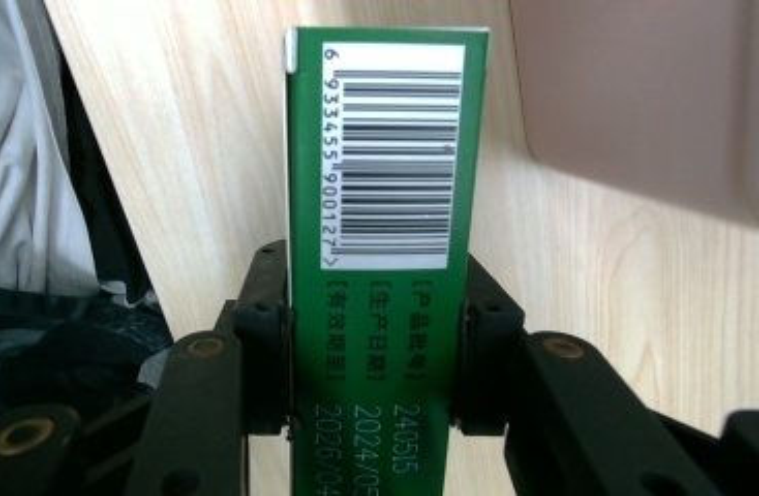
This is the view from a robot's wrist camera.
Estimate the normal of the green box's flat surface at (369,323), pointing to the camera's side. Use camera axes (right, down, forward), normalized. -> (0.15, 0.27, -0.95)
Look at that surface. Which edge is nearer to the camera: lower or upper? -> The upper edge.
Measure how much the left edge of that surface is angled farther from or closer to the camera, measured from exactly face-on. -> 8 degrees closer to the camera.
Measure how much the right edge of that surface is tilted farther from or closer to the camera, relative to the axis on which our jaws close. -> 1 degree farther from the camera.
